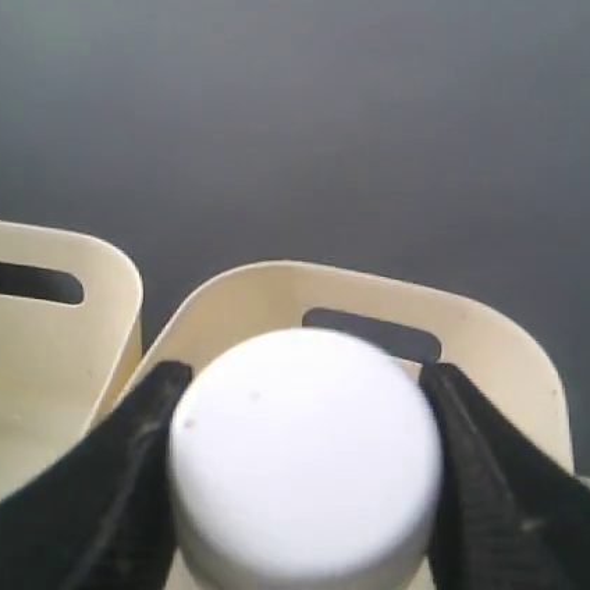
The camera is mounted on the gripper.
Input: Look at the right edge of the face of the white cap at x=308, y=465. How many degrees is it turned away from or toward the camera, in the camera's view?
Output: 5 degrees away from the camera
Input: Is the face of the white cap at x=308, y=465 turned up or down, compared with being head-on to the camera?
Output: up
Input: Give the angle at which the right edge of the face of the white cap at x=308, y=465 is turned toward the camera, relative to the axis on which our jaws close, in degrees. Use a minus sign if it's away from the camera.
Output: -3
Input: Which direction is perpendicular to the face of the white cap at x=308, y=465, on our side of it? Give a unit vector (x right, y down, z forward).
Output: [0.06, -0.65, -0.76]
